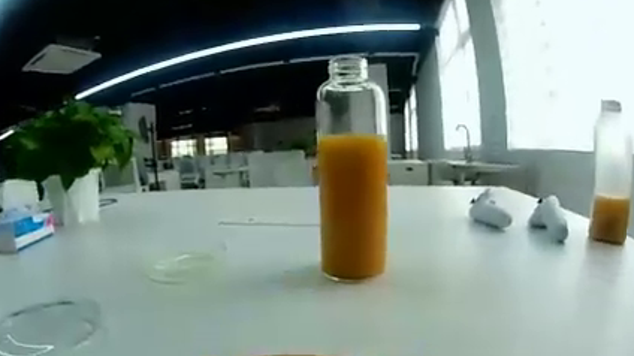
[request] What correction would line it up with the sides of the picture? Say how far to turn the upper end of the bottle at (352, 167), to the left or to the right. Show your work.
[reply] Ends: upper (347, 56); lower (352, 280)
Result: turn it right by 1 degree
